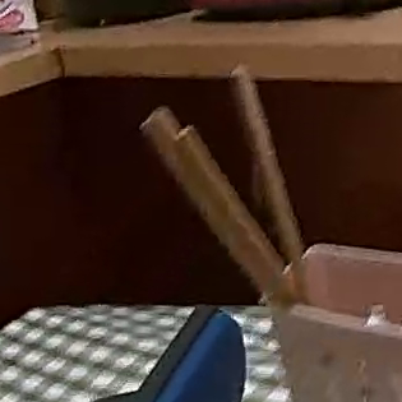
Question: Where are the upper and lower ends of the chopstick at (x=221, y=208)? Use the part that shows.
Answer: (x=154, y=111) and (x=291, y=302)

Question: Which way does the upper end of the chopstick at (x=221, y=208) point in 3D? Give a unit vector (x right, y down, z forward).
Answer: x=-0.53, y=-0.72, z=-0.44

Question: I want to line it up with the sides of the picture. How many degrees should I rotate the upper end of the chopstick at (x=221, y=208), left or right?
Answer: Turn it 36° right.

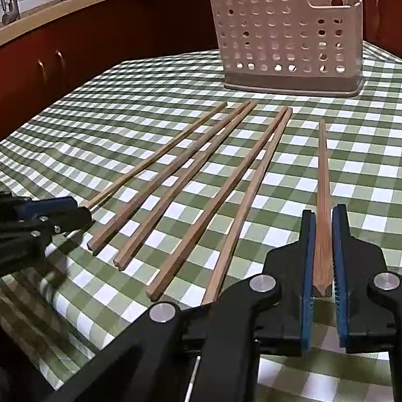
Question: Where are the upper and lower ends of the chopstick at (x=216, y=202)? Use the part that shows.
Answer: (x=288, y=106) and (x=150, y=298)

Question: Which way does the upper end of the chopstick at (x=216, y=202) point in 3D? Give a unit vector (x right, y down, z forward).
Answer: x=0.52, y=-0.65, z=0.55

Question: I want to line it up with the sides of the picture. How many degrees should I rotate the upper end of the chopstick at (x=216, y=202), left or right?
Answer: Turn it 36° left.

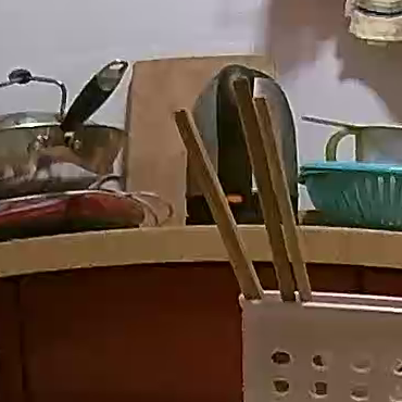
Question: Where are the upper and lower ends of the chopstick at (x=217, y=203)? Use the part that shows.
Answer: (x=179, y=108) and (x=254, y=301)

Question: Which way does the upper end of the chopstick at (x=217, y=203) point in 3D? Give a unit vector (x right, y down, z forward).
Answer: x=-0.35, y=-0.92, z=-0.17

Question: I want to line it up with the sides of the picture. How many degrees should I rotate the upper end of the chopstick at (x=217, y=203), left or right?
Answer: Turn it 21° right.

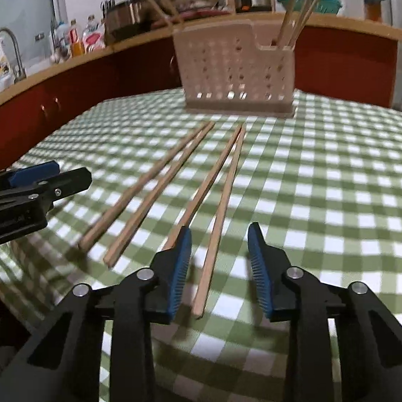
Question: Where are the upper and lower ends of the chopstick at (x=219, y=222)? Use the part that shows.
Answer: (x=243, y=125) and (x=194, y=317)

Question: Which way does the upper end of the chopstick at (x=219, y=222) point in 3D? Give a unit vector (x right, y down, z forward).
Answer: x=0.25, y=-0.68, z=0.69

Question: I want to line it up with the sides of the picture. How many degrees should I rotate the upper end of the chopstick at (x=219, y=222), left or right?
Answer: Turn it 14° left.

